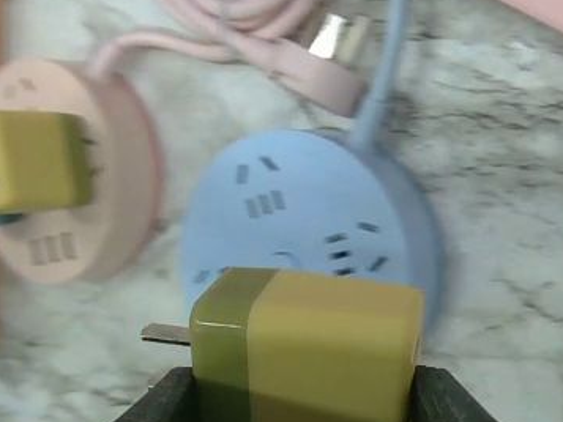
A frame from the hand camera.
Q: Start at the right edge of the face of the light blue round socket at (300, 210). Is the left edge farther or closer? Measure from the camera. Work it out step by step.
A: Normal (right, down, forward): (-0.57, 0.07, -0.82)
Result: Farther.
